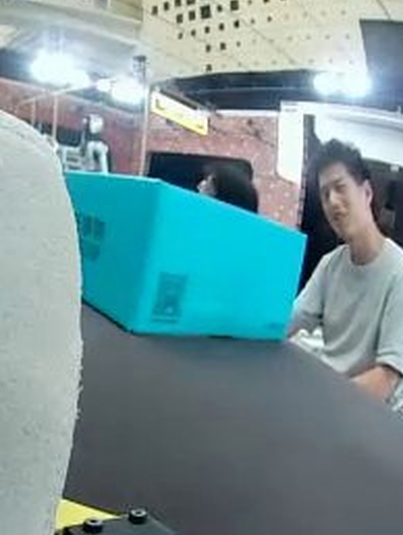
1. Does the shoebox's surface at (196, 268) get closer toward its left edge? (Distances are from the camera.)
yep
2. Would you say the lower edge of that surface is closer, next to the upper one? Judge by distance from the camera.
nope
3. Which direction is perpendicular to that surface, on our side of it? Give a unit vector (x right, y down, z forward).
x=0.70, y=0.25, z=-0.66
